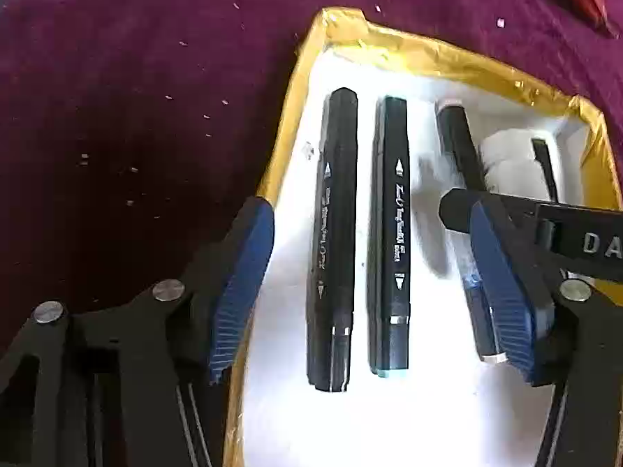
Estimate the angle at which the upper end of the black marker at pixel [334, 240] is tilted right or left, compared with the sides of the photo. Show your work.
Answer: Ends: upper [343, 88]; lower [327, 391]
Result: 3° right
